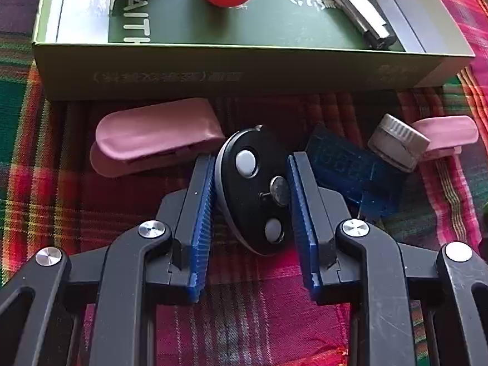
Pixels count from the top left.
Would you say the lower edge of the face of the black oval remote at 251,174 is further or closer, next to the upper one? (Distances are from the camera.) closer
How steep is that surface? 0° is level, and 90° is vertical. 23 degrees
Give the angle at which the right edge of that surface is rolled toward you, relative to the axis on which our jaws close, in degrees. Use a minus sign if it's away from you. -38
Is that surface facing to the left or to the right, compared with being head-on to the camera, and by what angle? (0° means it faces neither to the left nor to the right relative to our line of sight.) right by 39 degrees
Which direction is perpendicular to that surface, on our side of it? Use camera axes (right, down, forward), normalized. x=0.61, y=-0.10, z=-0.78
